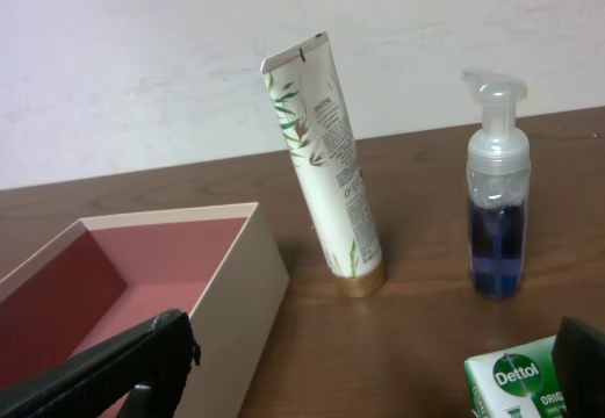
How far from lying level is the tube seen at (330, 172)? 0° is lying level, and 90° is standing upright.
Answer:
86 deg
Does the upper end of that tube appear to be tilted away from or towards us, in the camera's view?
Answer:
Towards
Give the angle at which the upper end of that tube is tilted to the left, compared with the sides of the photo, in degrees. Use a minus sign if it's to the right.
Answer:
15
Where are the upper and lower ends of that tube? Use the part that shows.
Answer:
(295, 39) and (362, 296)
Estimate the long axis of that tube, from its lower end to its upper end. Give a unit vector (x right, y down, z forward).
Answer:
(-0.27, -0.85, -0.45)
